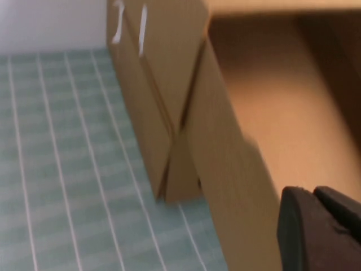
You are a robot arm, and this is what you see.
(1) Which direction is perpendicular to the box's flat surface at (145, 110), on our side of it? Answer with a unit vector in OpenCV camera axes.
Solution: x=-0.93, y=0.12, z=-0.34
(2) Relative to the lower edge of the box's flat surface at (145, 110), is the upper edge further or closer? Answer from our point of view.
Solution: closer
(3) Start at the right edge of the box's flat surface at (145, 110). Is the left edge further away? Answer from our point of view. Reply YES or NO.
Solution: YES
